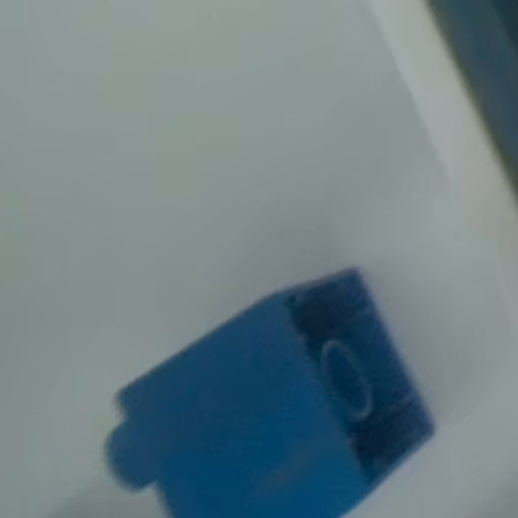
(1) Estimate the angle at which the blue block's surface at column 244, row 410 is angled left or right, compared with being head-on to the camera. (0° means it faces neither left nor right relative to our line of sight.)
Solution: Left by 21 deg
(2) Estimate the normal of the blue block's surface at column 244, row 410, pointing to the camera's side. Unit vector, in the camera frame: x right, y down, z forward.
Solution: x=-0.36, y=0.05, z=-0.93
